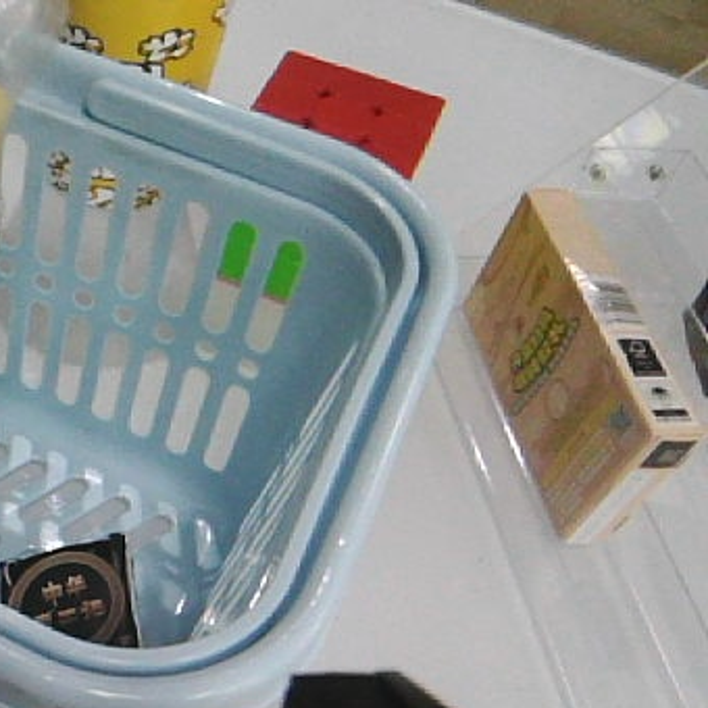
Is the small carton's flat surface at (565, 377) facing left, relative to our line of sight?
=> yep
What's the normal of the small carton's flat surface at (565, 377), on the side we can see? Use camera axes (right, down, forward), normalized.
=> [-0.92, -0.02, -0.39]
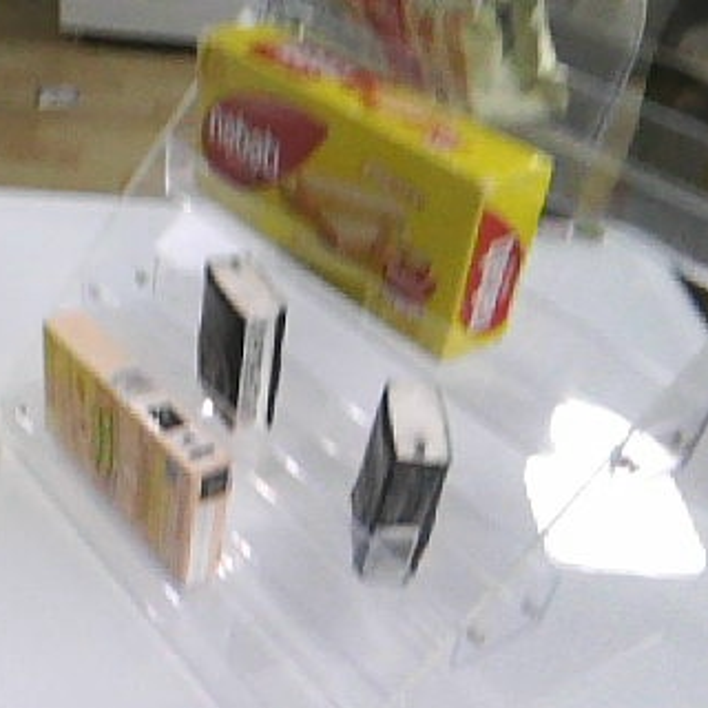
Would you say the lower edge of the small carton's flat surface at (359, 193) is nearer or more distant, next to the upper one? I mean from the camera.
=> more distant
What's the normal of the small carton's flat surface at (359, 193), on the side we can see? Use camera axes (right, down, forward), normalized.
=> [-0.76, 0.29, -0.58]
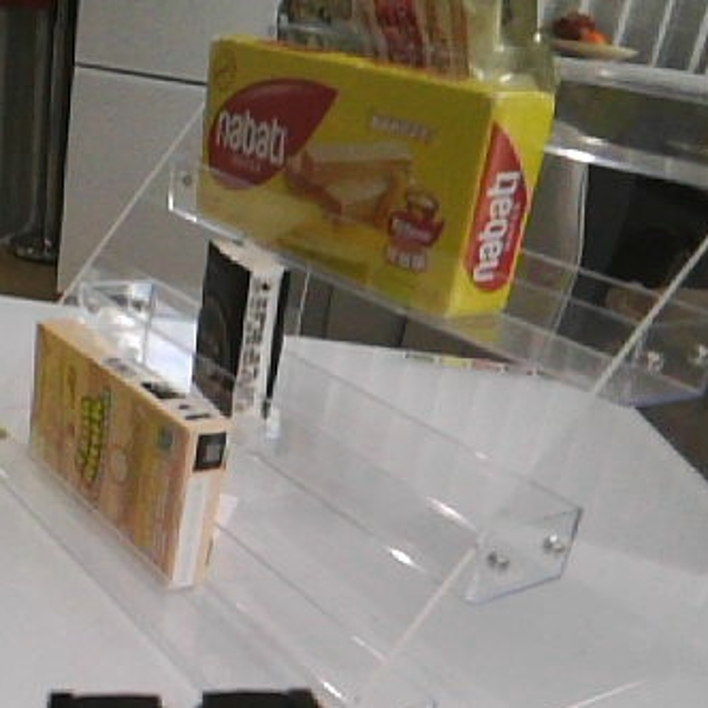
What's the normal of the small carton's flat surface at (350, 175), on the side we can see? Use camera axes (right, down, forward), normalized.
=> [-0.73, 0.10, -0.67]
